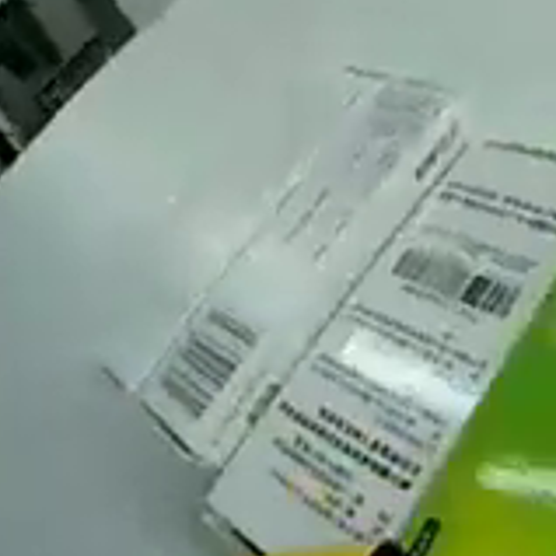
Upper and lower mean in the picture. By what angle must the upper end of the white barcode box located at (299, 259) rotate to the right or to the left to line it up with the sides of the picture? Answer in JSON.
{"turn": "left", "degrees": 36}
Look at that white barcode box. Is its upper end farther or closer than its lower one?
farther
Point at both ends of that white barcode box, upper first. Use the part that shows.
(437, 85) and (174, 441)
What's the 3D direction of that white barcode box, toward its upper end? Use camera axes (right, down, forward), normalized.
(0.60, -0.78, 0.20)
